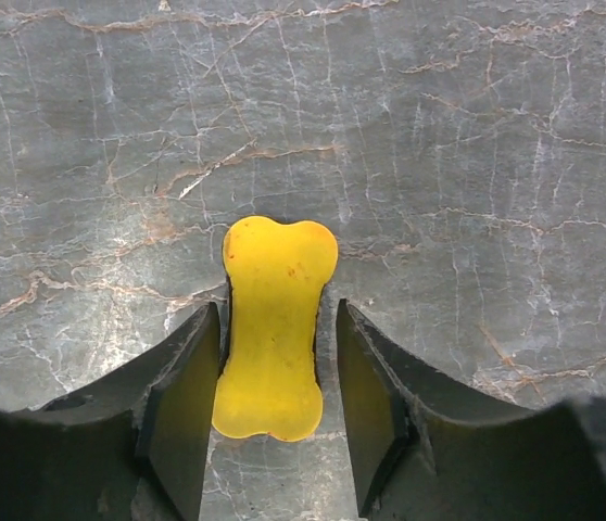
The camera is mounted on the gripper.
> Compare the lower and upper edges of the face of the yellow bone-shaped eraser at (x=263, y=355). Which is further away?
Lower.
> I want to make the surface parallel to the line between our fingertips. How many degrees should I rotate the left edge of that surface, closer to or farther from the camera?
Turn it 1 deg farther from the camera.
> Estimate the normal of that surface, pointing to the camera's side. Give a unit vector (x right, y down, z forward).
x=0.06, y=0.10, z=-0.99
